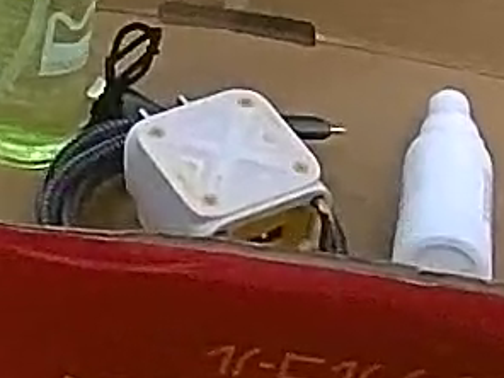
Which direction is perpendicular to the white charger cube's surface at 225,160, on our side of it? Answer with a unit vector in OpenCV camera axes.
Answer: [0.08, -0.69, -0.72]
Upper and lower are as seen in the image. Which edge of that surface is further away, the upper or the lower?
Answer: The upper edge
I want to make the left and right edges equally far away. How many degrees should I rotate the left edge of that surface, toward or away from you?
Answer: Turn it away from me by 5°
